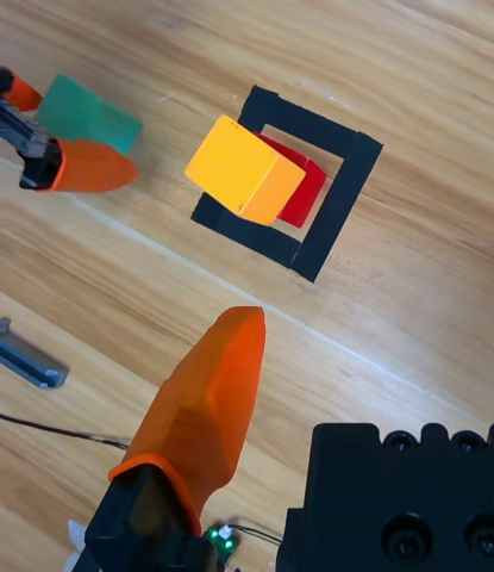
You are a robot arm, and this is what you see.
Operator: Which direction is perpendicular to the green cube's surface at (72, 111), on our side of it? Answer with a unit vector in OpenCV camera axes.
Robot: (-0.40, -0.04, -0.91)
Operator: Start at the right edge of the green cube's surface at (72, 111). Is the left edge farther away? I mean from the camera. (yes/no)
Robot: Yes
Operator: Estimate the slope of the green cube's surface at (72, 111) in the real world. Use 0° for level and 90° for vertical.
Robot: 2°
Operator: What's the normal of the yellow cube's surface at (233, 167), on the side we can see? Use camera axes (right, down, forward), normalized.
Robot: (-0.44, -0.01, -0.90)
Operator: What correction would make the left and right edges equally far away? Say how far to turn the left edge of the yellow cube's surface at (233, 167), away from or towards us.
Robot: Turn it towards us by 28°
